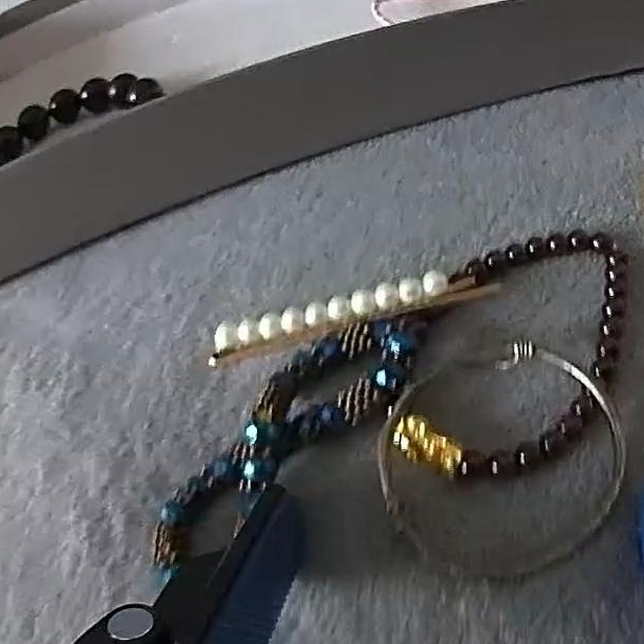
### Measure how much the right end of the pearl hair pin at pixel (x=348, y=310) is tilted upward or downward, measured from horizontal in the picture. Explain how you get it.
Ends: right (x=492, y=273); left (x=204, y=349)
Result: Up by 15 deg.

